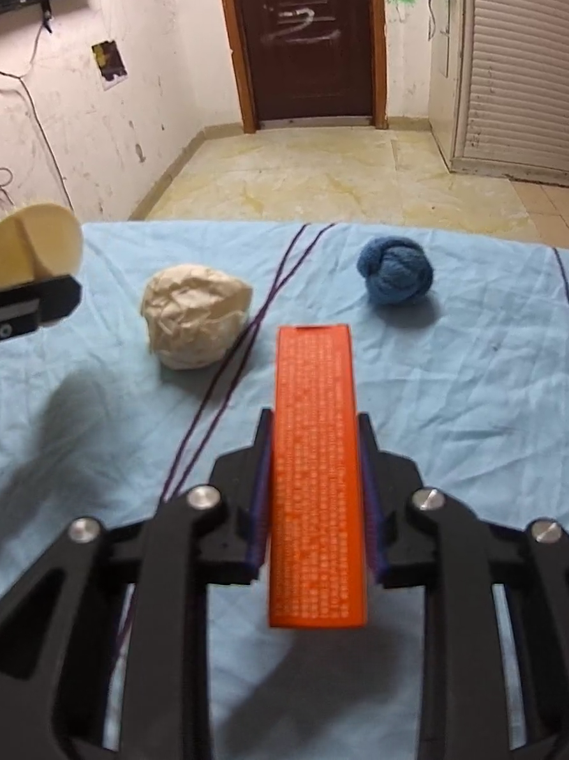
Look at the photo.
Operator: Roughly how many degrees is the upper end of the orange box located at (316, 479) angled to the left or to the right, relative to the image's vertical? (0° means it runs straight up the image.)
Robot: 1° to the left
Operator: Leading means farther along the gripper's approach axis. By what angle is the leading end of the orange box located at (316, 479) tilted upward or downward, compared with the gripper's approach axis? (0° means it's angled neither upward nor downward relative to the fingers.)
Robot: 40° upward
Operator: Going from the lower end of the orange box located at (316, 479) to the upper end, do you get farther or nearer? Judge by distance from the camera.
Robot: farther
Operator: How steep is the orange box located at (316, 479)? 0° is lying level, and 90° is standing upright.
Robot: 4°
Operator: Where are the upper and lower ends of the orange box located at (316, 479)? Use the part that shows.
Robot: (313, 326) and (319, 628)
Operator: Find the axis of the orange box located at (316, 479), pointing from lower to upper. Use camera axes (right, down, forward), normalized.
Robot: [0.02, -0.88, 0.47]
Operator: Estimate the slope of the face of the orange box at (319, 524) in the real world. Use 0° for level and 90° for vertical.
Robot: 5°
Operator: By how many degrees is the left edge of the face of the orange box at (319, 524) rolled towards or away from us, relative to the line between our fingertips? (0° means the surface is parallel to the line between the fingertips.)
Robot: 3° away from us
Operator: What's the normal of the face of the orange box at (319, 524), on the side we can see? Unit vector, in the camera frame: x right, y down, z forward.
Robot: [-0.11, -0.46, -0.88]
